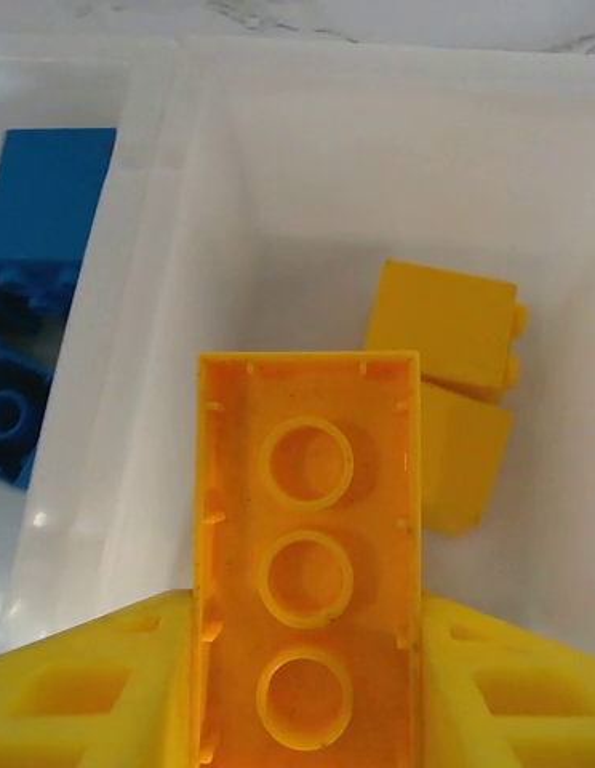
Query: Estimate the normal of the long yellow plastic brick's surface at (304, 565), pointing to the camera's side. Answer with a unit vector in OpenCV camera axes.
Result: [-0.09, -0.17, -0.98]
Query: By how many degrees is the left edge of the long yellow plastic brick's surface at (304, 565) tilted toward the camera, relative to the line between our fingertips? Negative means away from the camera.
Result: -4
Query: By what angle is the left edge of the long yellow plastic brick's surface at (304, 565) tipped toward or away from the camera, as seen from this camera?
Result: 5 degrees away
